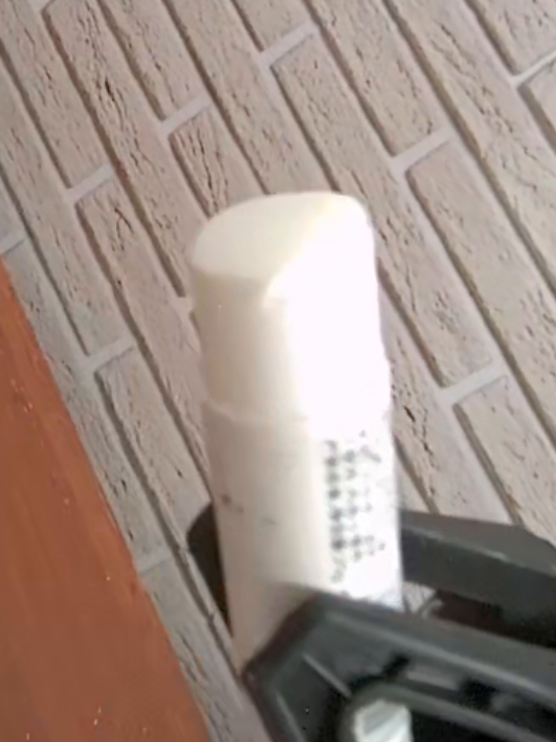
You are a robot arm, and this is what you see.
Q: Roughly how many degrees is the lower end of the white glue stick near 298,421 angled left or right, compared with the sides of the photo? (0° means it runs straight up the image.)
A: 5 degrees right
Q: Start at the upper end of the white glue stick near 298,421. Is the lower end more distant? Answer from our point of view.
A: yes
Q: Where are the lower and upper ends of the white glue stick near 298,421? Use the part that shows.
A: 319,663 and 277,194
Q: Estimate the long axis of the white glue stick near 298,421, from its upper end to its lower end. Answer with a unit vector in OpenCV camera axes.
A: x=0.09, y=0.88, z=0.46
